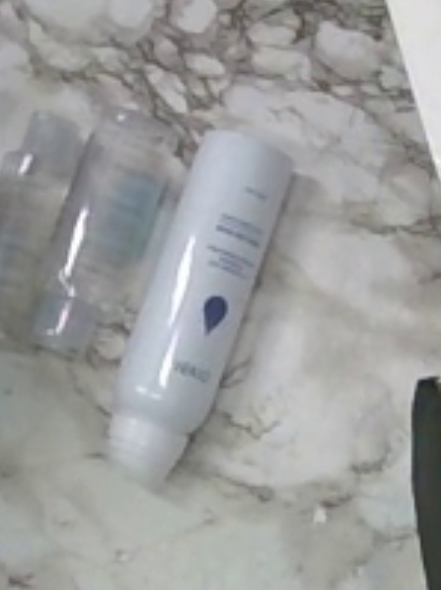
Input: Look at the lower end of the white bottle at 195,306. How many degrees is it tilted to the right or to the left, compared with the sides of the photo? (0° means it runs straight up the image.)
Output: 19 degrees to the left.
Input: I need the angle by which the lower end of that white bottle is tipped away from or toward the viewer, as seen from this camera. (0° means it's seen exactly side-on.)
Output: 5 degrees toward the viewer.
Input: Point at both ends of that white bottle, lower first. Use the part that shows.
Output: 135,476 and 254,137
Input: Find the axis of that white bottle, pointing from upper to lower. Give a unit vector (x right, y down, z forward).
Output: (-0.33, 0.94, -0.10)
